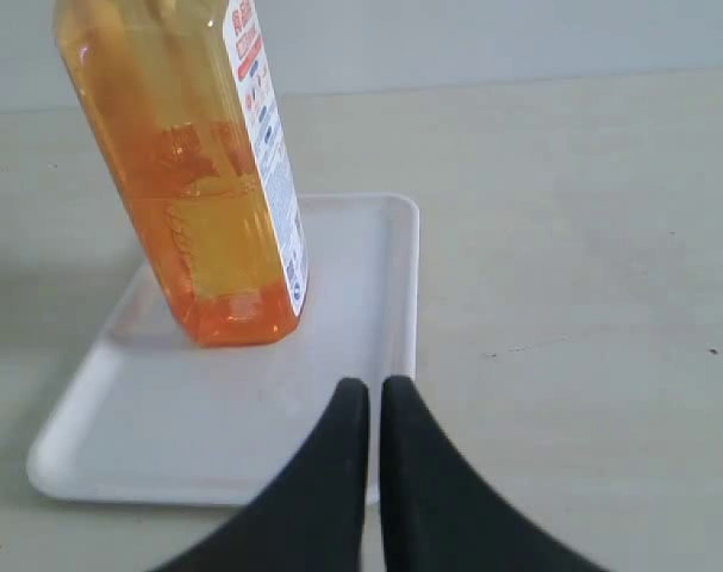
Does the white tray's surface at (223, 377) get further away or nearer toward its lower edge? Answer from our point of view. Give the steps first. Normal (right, down, forward): [-0.10, -0.75, -0.65]
Result: Nearer.
